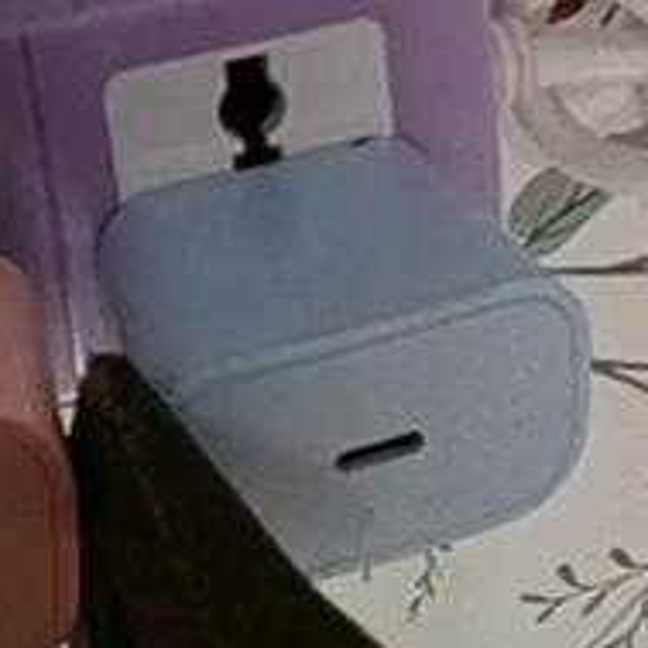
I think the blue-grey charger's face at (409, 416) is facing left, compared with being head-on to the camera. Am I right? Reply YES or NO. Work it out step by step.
Normal (right, down, forward): [0.26, 0.48, -0.84]
Result: NO
